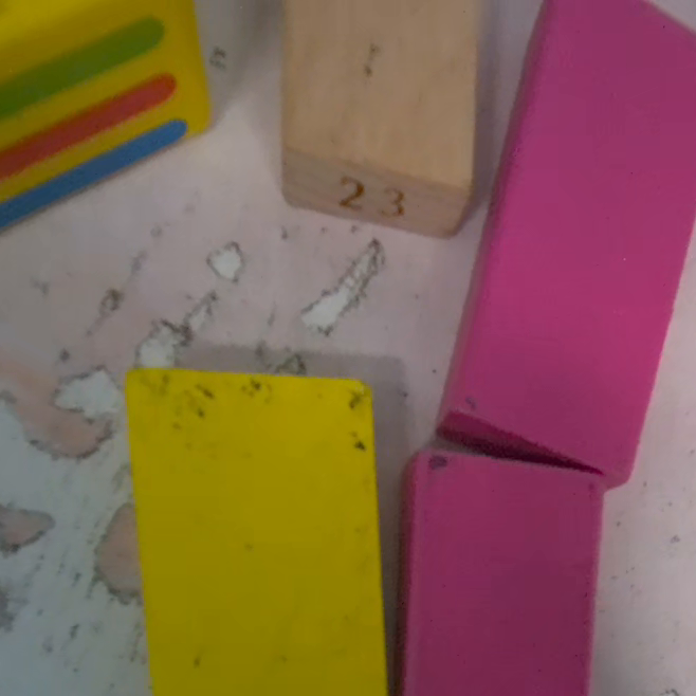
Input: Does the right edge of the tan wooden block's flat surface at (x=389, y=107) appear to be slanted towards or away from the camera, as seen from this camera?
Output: away
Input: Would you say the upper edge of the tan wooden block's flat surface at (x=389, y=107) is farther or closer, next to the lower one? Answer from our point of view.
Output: farther
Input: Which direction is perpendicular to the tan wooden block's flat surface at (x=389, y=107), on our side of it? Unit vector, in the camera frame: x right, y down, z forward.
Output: [0.07, -0.27, -0.96]
